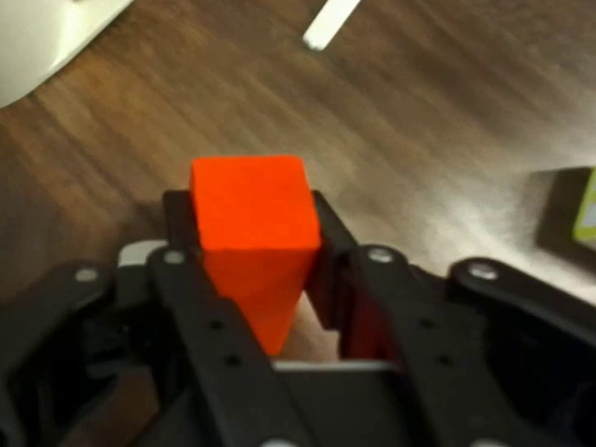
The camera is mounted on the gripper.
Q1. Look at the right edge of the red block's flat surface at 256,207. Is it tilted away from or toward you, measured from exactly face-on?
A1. away from me

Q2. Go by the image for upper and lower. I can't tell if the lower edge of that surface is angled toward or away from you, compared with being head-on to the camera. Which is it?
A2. toward me

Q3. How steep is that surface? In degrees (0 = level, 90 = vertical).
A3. 30°

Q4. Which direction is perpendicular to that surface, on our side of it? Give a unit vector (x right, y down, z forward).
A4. [0.24, -0.61, -0.76]

